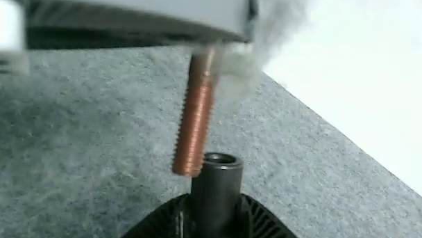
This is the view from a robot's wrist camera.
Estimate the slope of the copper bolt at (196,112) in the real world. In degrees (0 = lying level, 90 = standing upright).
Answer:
55 degrees.
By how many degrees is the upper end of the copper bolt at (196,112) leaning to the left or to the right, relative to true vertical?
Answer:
20 degrees left.
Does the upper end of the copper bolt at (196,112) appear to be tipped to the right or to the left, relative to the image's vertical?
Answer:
Right.
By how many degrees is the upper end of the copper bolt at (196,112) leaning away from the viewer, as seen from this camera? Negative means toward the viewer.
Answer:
-4
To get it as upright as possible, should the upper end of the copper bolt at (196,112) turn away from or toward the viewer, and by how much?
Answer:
Turn it 31 degrees toward the viewer.
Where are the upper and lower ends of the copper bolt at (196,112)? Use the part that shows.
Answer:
(207,45) and (186,175)
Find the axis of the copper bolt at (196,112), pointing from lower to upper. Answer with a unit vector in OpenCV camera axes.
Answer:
x=0.17, y=-0.98, z=-0.08
